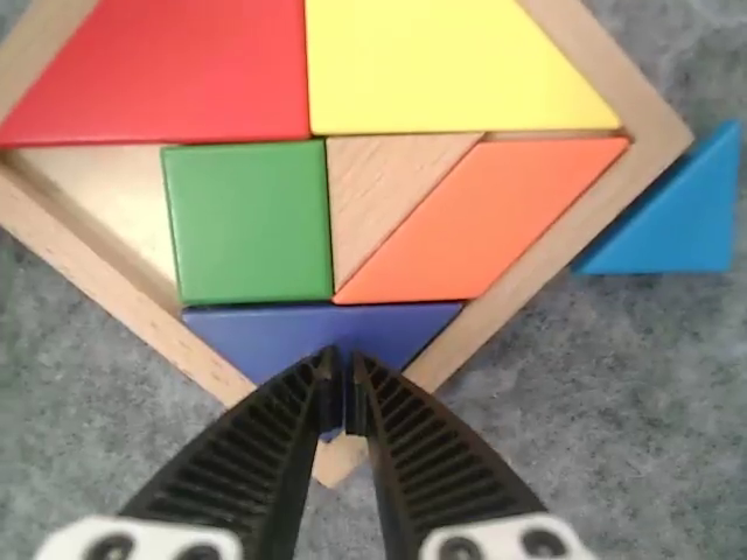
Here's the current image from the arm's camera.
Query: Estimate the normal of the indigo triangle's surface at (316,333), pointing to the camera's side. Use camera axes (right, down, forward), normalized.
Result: [0.03, 0.28, -0.96]
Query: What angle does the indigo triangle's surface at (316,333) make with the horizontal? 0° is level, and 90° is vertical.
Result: 3 degrees
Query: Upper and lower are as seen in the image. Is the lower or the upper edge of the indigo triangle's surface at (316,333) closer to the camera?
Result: the upper edge
